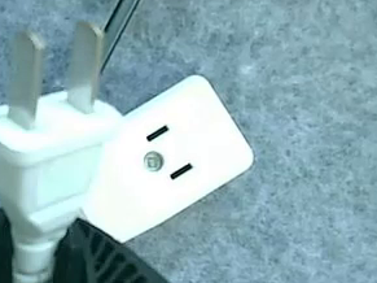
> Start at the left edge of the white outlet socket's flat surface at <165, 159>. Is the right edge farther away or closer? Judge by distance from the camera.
Farther away
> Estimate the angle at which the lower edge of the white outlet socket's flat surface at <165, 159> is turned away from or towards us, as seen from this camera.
6° towards
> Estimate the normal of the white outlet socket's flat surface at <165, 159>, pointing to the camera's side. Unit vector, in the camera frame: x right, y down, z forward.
(0.24, -0.13, -0.96)
